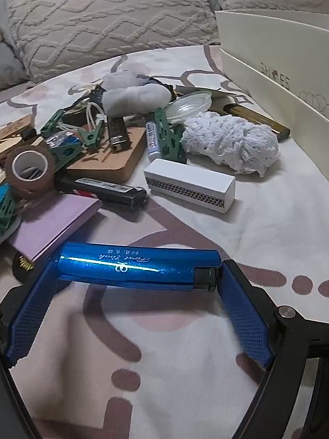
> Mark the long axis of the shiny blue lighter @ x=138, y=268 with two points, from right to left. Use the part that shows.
x=220, y=272 and x=56, y=258
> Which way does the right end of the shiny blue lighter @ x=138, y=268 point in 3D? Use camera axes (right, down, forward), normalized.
[1.00, 0.06, -0.03]
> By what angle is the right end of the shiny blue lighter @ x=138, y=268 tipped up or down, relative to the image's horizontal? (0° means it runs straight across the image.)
5 degrees down.
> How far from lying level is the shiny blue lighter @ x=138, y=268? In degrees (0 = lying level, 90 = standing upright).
10 degrees.
